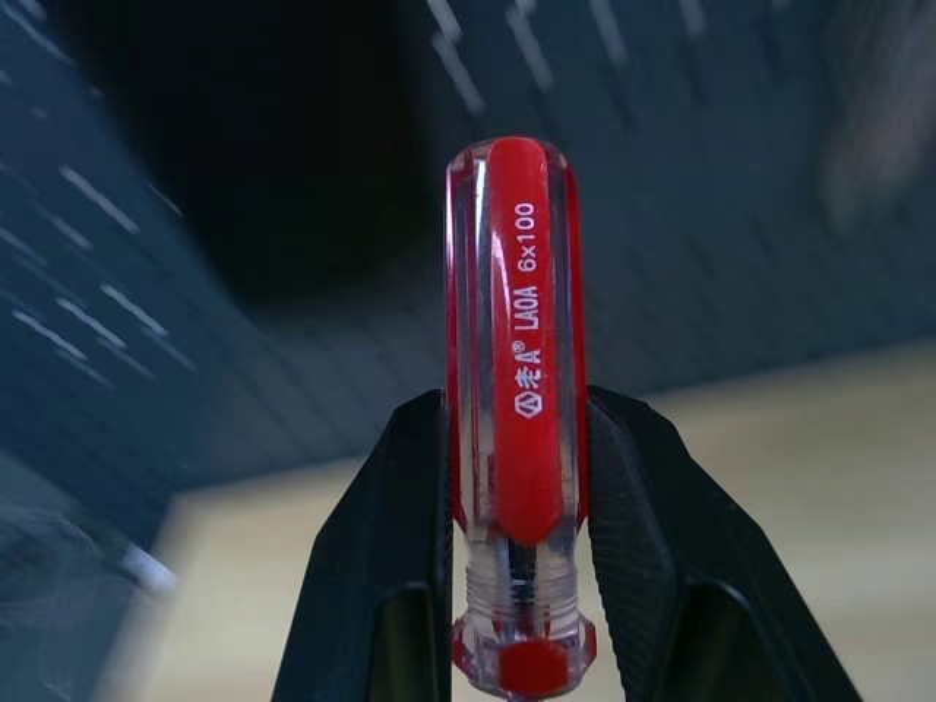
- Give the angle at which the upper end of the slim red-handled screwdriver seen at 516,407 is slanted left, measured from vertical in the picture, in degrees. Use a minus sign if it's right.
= 0
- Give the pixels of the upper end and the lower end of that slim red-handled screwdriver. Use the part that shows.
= 516,136 and 515,701
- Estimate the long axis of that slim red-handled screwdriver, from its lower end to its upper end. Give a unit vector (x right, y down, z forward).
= [0.01, -0.99, 0.11]
